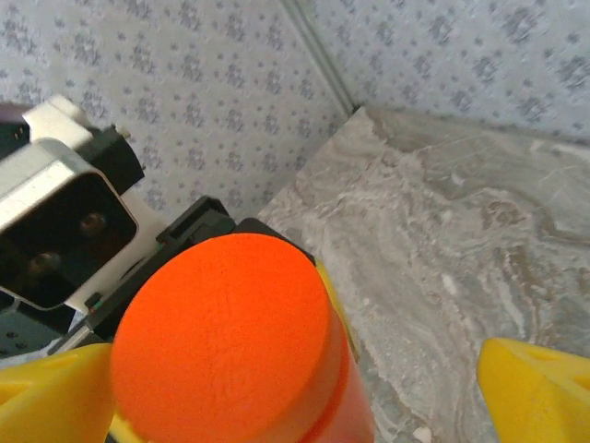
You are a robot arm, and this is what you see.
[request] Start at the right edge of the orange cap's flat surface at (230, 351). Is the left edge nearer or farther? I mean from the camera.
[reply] farther
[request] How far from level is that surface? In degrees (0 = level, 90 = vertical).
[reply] 20°
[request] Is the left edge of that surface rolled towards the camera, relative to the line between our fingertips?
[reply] no
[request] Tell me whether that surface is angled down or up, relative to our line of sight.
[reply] up
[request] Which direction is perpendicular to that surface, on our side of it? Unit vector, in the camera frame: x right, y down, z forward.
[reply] x=-0.21, y=-0.63, z=-0.75
